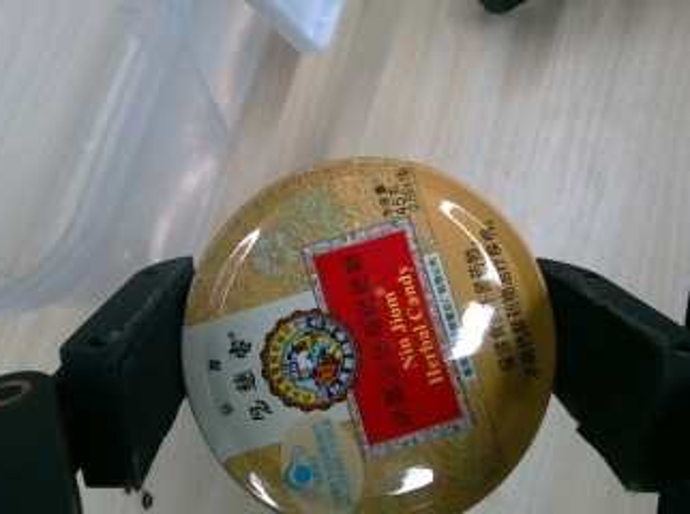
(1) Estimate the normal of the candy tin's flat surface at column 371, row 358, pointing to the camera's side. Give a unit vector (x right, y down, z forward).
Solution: [0.04, -0.04, -1.00]
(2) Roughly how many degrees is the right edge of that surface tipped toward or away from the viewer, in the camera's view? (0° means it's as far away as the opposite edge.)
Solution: 5 degrees away
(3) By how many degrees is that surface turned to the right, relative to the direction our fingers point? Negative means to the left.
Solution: -1
